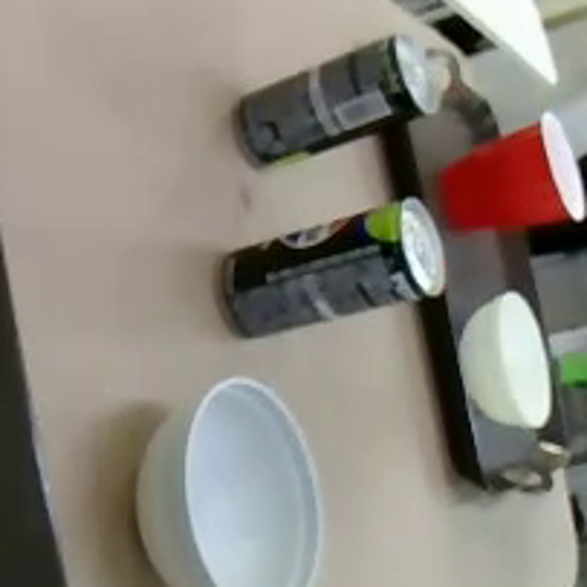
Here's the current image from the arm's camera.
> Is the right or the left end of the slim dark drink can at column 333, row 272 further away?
Left.
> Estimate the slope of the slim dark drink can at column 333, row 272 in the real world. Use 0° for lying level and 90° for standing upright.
88°.
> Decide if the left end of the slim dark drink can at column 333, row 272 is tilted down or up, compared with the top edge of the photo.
Down.
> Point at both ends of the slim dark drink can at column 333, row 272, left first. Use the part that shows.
column 226, row 298 and column 441, row 246
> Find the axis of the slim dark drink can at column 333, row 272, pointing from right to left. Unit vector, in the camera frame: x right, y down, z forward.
[-0.87, 0.21, 0.45]
